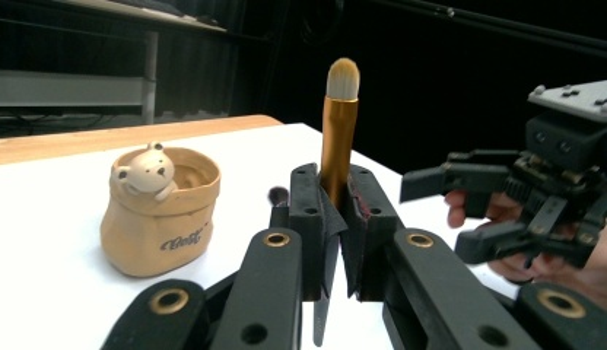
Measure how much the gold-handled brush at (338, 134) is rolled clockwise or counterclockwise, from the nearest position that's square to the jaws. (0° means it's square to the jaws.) clockwise by 3°
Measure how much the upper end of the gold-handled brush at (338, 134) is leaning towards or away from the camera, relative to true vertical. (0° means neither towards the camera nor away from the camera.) away from the camera by 3°
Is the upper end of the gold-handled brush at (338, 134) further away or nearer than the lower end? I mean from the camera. nearer
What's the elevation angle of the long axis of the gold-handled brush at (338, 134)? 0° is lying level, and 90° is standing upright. 76°
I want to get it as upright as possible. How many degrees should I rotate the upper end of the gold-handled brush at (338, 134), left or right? turn it right by 14°
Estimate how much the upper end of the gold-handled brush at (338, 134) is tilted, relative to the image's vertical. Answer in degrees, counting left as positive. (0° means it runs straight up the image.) -5
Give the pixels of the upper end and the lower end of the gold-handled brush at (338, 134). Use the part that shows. (345, 57) and (331, 207)
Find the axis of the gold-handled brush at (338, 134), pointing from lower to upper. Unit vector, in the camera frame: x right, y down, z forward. (0.05, -0.93, -0.36)
